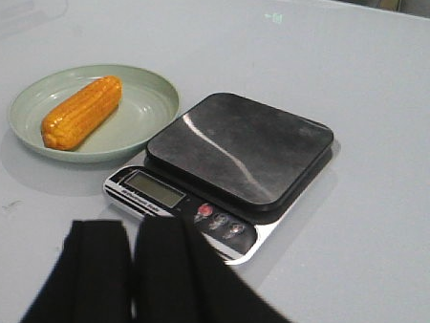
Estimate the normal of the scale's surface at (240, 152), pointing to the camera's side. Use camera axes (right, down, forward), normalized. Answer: x=0.05, y=-0.78, z=-0.62
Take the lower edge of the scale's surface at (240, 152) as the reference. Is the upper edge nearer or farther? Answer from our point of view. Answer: farther
